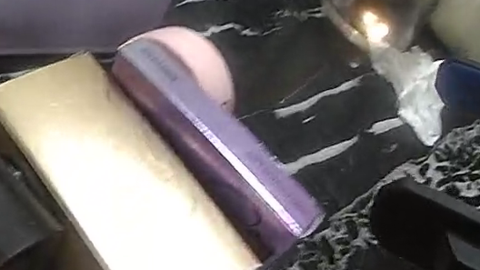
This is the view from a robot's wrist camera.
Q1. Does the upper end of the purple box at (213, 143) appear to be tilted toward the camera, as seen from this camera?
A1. Nope

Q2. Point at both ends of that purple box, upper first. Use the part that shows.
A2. (123, 45) and (297, 244)

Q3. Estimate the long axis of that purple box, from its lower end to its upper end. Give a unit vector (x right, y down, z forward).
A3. x=-0.67, y=-0.72, z=0.17

